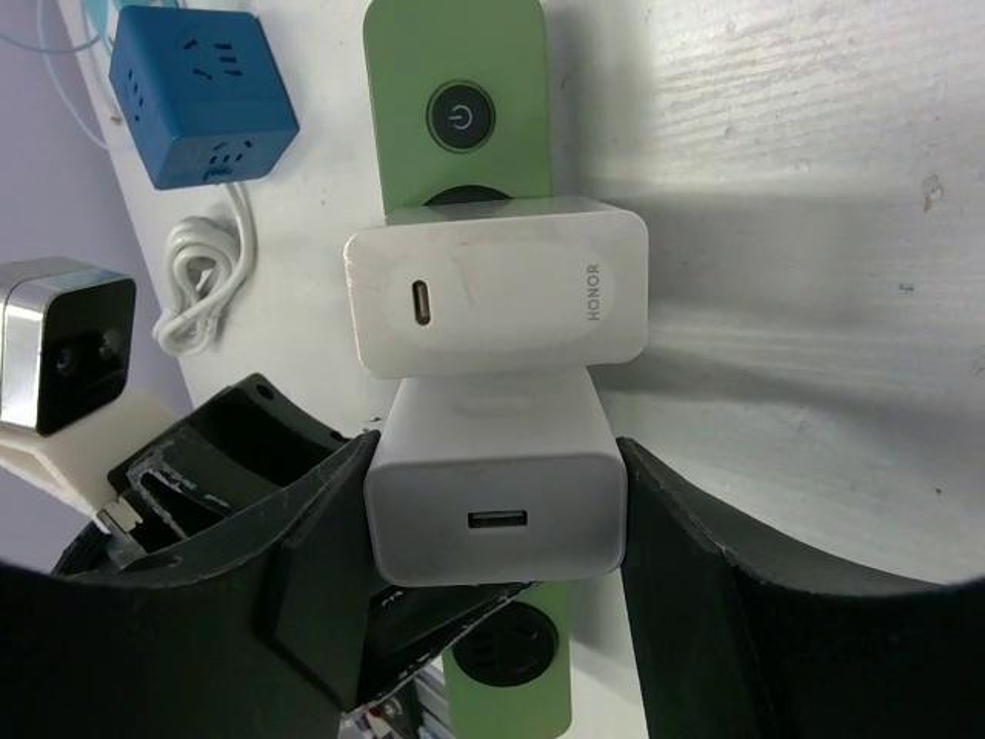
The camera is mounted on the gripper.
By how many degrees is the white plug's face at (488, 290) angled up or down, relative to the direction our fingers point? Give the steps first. Normal (right, down, forward): x=-0.01, y=0.27, z=-0.96
Fingers: x=0.01, y=-0.76, z=0.65
Result: Up by 34 deg.
